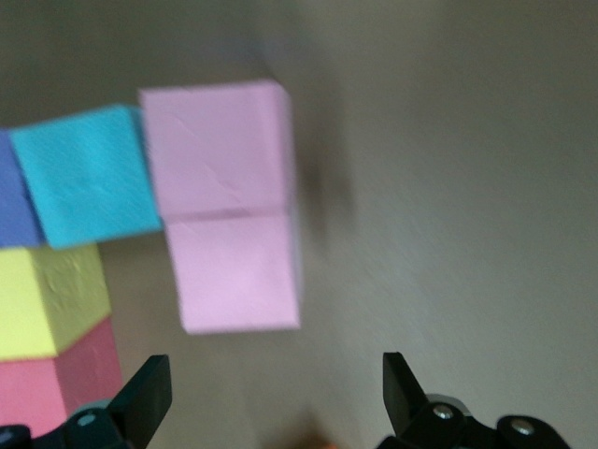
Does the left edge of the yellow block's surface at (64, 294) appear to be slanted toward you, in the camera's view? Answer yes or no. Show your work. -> Normal (right, down, forward): [1.00, -0.06, -0.05]
Result: Yes.
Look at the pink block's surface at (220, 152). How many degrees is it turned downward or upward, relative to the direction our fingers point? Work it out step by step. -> Normal (right, down, forward): [-0.04, 0.20, -0.98]
Fingers: [0.00, -0.11, 0.99]
Result: Down by 5°.
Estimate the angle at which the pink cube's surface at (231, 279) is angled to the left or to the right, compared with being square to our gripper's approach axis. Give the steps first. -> Normal (right, down, forward): [-0.03, 0.19, -0.98]
Fingers: [0.00, -0.11, 0.99]
Result: Left by 2°.
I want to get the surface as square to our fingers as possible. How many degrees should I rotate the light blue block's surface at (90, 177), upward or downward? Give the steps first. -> Normal (right, down, forward): [-0.03, 0.21, -0.98]
Fingers: [0.00, -0.11, 0.99]
Result: Turn it up by 6°.
